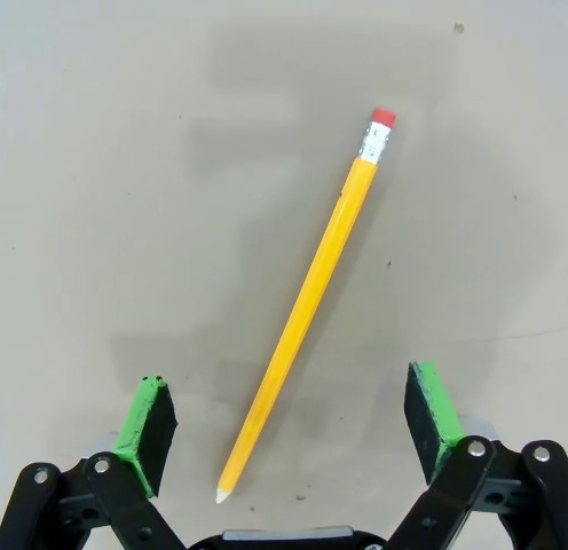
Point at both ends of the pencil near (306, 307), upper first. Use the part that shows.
(388, 110) and (218, 503)
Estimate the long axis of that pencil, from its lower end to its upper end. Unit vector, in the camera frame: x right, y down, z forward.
(0.35, -0.88, -0.34)
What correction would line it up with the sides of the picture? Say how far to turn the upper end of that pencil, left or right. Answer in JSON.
{"turn": "left", "degrees": 23}
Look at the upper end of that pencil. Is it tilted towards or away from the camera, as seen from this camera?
towards
